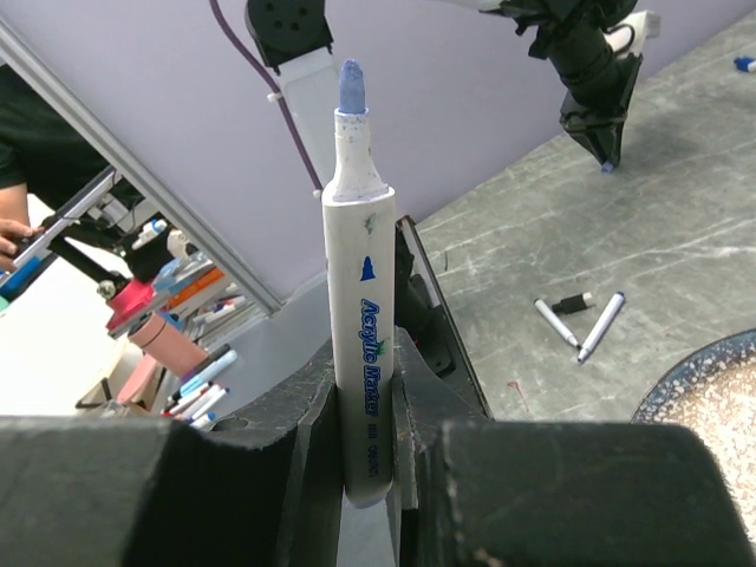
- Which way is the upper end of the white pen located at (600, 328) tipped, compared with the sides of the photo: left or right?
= right
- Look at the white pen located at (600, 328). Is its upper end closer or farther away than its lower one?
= farther away
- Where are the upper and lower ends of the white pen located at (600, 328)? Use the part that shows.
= (622, 292) and (578, 362)
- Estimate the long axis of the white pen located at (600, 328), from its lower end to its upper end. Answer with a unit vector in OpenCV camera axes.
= x=0.62, y=-0.73, z=0.29
